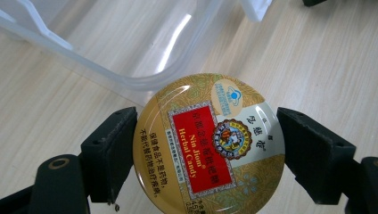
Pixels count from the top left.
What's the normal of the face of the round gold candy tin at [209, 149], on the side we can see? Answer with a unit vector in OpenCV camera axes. (0.01, -0.14, -0.99)
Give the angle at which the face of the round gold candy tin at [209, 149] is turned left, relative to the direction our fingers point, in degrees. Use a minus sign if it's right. -1
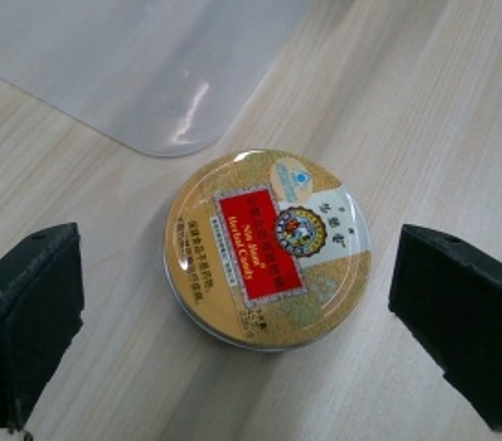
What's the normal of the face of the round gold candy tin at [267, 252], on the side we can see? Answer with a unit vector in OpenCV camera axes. (0.13, -0.37, -0.92)
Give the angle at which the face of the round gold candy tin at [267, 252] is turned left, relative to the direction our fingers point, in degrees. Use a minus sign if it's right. -1
